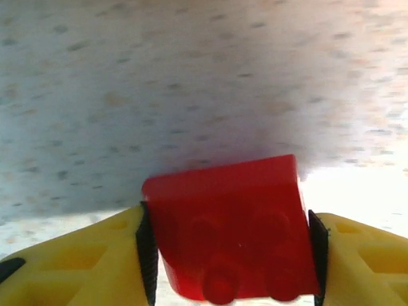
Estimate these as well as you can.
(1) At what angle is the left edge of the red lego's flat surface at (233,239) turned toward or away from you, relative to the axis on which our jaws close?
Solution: Away from me by 5°.
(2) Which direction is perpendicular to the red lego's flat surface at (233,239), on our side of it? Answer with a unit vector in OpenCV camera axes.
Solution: [-0.18, 0.06, -0.98]
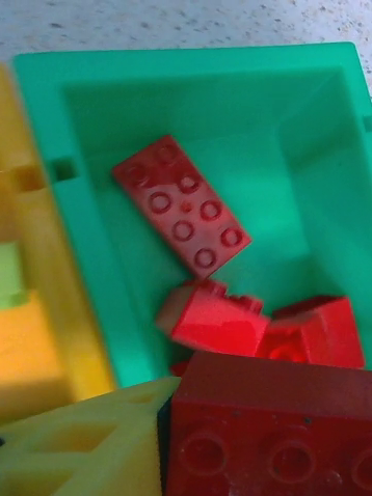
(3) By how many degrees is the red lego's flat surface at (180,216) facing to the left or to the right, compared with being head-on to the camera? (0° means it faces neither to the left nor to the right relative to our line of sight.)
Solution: To the right by 8°.
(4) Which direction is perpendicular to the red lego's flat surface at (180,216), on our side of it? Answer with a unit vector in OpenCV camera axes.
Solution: [0.15, -0.07, -0.99]
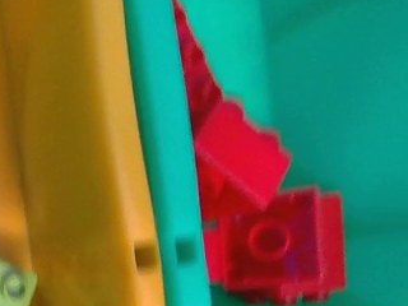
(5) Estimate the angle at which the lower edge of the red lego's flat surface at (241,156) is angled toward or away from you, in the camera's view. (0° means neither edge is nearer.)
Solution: Toward me by 17°.
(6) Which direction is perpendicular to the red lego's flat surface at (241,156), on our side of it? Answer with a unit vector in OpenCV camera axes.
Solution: [0.56, -0.25, -0.79]
